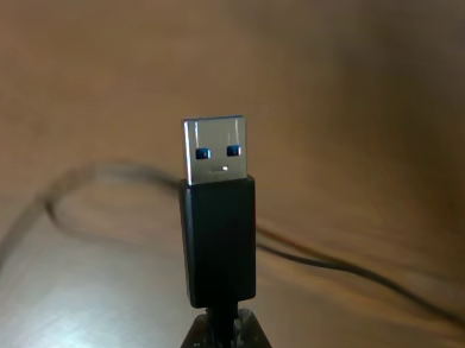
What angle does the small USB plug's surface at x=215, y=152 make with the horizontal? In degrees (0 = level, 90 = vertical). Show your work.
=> Normal (right, down, forward): x=0.26, y=0.08, z=-0.96
Up: x=0.10, y=-0.10, z=-0.99
Result: 14 degrees.
